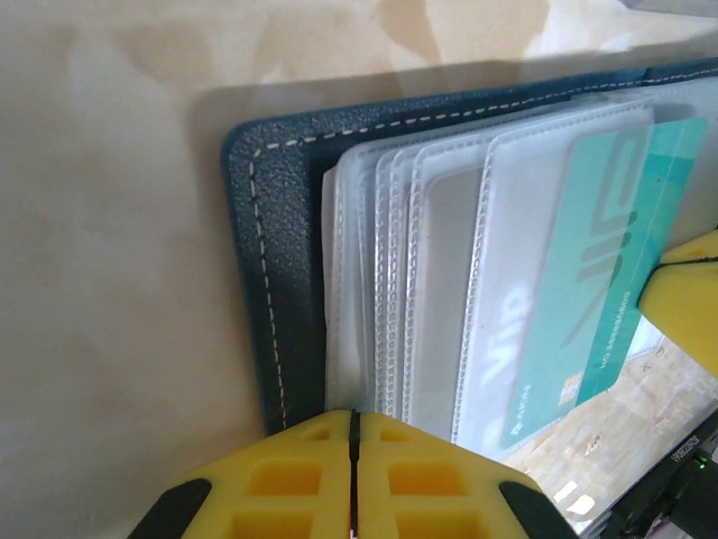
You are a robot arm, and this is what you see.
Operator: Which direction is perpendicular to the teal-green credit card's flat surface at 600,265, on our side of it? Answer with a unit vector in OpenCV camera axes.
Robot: [0.54, 0.39, -0.74]
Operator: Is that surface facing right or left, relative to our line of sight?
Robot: right
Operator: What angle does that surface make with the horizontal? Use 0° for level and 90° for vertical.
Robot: 1 deg
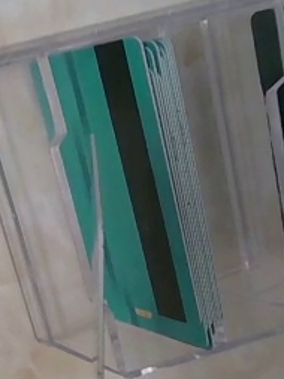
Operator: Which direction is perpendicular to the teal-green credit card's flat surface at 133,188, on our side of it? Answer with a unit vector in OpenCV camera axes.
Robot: [-0.66, 0.36, -0.67]
